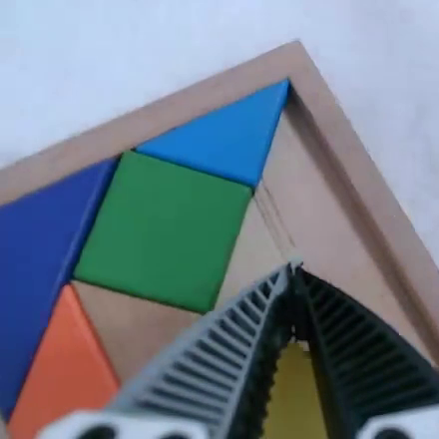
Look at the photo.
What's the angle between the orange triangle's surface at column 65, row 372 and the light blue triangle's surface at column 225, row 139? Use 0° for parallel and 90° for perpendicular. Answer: 1°
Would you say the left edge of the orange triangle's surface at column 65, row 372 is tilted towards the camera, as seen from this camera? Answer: no
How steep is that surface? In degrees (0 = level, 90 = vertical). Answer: 0°
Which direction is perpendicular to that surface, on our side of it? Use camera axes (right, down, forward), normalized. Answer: (-0.09, -0.22, -0.97)
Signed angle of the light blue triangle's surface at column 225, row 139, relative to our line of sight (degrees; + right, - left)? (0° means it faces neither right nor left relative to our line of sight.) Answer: -5
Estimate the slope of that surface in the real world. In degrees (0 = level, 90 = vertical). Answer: 1°
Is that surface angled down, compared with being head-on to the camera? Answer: no
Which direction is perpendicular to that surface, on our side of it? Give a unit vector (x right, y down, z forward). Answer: (-0.11, -0.22, -0.97)
